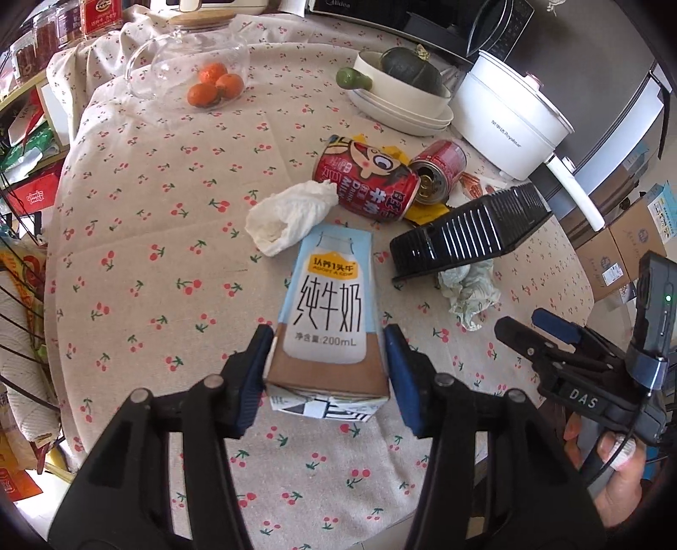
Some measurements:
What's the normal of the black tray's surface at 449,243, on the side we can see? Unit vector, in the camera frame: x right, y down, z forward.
[-0.88, 0.21, -0.43]
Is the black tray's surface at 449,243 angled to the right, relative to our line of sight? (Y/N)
N
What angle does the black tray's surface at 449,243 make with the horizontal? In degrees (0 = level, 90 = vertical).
88 deg
